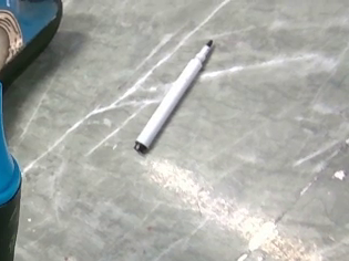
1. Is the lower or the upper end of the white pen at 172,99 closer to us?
Lower
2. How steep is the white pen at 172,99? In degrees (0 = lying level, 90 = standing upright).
2°
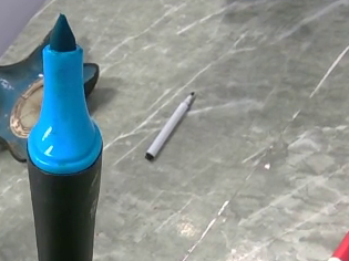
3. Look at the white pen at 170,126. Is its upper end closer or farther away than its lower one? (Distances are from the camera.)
Farther away
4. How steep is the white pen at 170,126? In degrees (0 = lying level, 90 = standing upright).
2°
